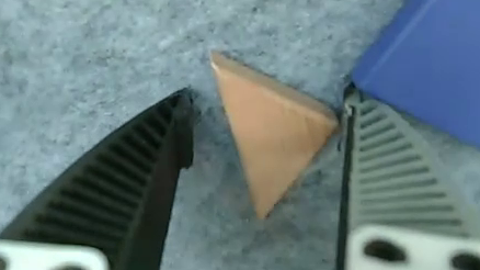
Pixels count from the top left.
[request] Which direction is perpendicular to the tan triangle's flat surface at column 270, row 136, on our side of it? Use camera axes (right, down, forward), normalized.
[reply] [-0.02, 0.61, -0.79]
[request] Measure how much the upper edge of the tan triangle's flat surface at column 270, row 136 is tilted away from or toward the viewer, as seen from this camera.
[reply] Toward the viewer by 38 deg.
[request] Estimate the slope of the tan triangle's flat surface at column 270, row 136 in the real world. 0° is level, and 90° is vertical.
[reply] 3 deg.
